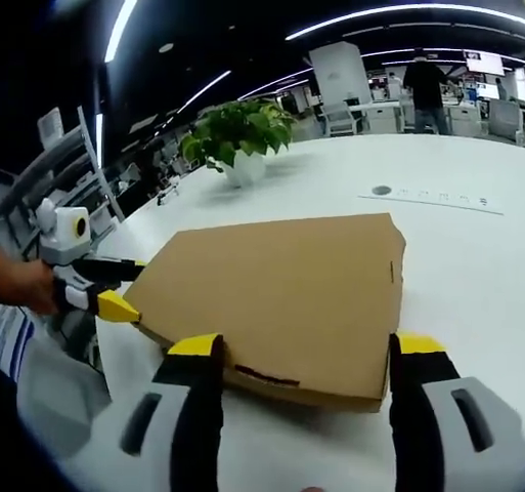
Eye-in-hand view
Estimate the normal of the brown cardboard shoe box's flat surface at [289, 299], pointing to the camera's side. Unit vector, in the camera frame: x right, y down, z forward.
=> (-0.38, -0.76, -0.53)
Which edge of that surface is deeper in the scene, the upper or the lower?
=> Upper
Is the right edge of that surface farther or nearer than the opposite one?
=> Nearer
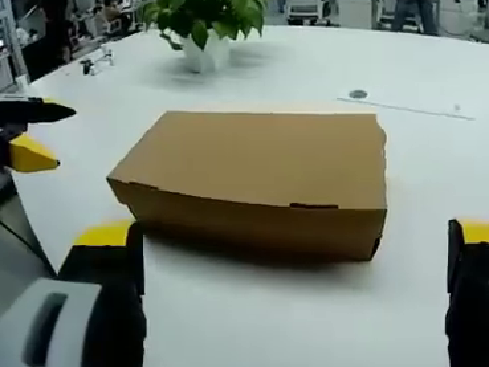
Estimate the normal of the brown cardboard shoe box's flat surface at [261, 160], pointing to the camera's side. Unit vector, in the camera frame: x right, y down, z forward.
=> (-0.19, -0.71, -0.68)
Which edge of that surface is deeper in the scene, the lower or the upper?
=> Upper
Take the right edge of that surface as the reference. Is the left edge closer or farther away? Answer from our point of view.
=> Farther away
